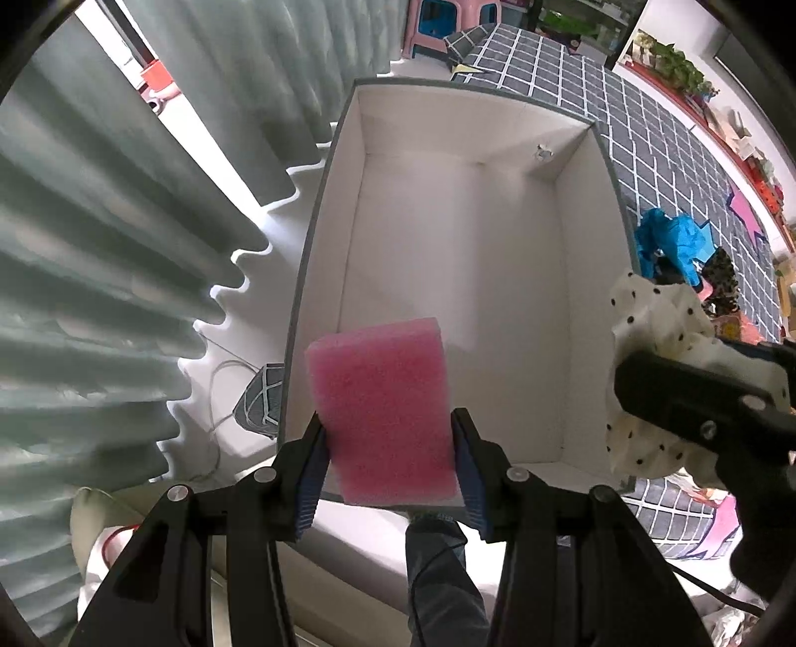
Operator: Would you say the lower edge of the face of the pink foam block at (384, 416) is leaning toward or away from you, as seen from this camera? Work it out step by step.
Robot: Normal (right, down, forward): (0.05, 0.10, -0.99)
Result: Away from me.
